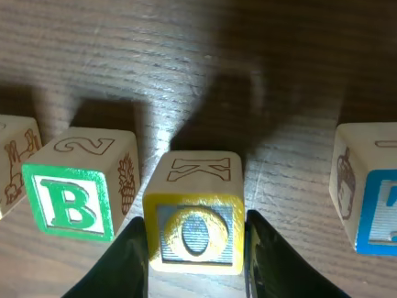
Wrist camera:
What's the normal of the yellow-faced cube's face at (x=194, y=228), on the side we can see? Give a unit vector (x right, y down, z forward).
[-0.07, 0.33, -0.94]
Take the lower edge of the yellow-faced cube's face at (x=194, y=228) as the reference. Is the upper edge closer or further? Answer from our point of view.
closer
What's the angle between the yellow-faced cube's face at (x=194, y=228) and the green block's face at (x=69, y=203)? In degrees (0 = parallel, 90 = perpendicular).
9°
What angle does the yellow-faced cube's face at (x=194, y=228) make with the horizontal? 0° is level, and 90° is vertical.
9°
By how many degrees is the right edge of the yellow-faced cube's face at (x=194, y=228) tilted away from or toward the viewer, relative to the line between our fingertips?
toward the viewer by 5°
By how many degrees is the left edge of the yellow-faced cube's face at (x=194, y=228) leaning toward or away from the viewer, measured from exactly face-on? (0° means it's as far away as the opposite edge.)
away from the viewer by 6°
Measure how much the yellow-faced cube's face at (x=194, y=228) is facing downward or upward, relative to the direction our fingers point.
upward by 9°
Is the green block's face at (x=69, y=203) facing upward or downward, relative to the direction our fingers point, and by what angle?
0°
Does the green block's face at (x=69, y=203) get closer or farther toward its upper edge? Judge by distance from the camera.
closer
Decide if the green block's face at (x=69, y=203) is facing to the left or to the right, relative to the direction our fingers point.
to the left
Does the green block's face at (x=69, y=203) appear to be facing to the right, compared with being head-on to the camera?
no
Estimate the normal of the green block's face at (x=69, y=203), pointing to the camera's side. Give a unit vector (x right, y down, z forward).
[-0.12, 0.47, -0.88]
